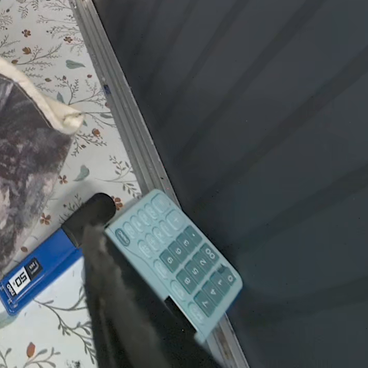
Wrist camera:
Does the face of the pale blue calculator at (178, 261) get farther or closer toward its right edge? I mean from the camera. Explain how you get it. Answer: Normal (right, down, forward): (0.51, -0.52, -0.68)
Result: Farther.
